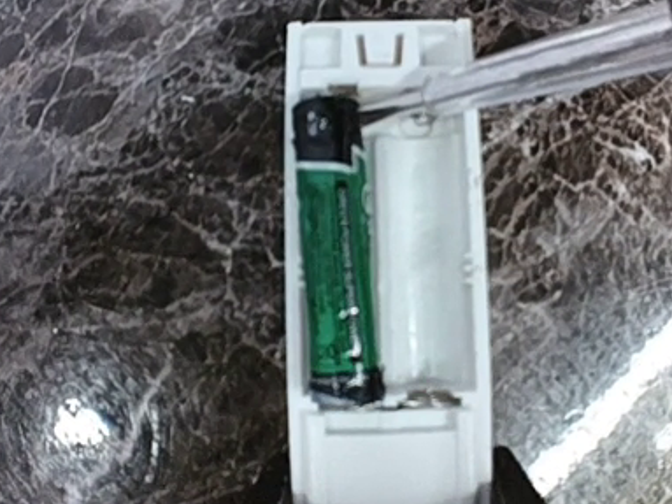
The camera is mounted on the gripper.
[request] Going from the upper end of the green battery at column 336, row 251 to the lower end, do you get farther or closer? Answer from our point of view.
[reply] Closer
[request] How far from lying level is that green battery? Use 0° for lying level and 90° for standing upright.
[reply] 5°
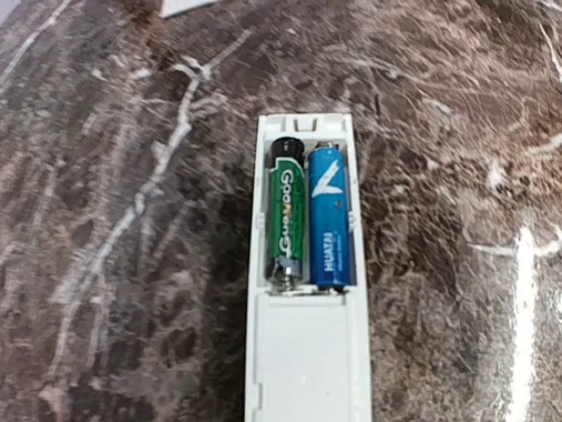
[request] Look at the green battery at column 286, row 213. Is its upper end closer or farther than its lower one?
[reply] Farther
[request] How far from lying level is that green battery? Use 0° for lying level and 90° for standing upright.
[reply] 3°
